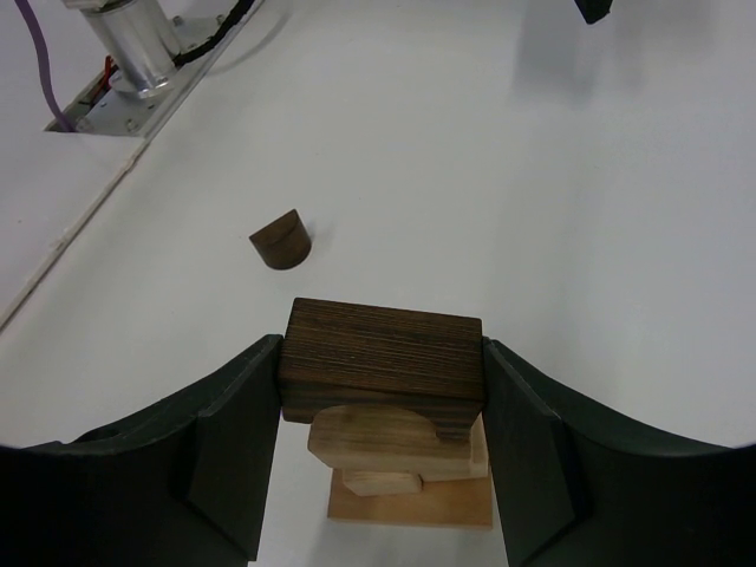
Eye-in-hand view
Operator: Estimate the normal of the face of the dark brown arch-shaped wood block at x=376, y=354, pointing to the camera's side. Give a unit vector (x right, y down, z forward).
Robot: (0.04, -0.57, -0.82)
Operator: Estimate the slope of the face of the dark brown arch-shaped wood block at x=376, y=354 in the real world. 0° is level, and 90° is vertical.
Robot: 13°
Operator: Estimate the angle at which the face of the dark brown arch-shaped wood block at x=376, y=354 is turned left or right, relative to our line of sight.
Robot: 2° right
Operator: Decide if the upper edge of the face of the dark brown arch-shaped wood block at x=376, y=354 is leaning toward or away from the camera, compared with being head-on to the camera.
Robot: Away
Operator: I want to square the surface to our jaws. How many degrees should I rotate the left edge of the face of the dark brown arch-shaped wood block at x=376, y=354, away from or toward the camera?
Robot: Turn it 3° away from the camera
